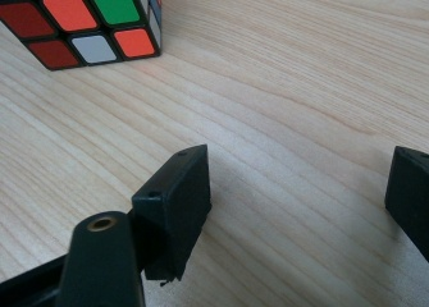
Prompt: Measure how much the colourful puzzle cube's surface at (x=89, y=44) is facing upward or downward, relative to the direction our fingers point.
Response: down by 44°

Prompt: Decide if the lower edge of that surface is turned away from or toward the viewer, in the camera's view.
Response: away

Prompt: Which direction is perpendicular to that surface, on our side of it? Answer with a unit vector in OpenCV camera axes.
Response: x=0.09, y=0.87, z=-0.49

